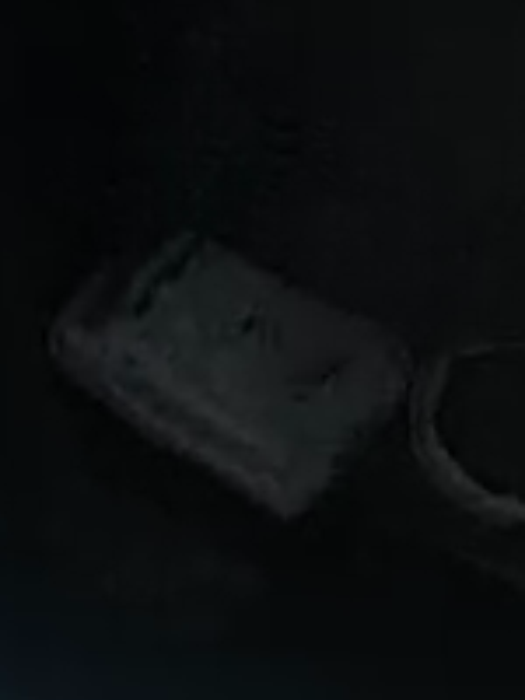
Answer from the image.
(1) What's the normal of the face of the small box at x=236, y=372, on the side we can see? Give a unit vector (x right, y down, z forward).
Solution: [0.08, -0.36, -0.93]
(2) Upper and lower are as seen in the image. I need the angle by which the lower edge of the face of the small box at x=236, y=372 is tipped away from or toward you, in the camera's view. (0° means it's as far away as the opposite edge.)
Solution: toward by 21 degrees
